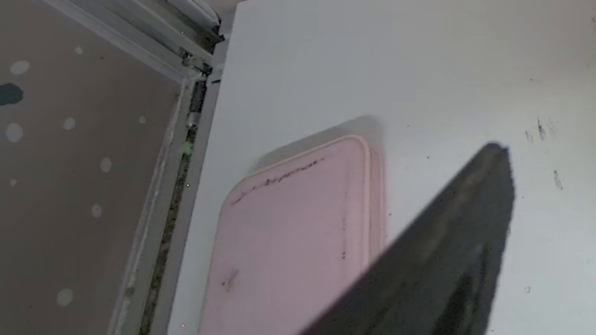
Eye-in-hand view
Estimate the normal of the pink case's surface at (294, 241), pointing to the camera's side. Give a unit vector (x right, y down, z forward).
[-0.48, -0.36, -0.80]
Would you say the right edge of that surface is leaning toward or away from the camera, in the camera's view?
toward
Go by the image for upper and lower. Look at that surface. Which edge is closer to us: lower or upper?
lower
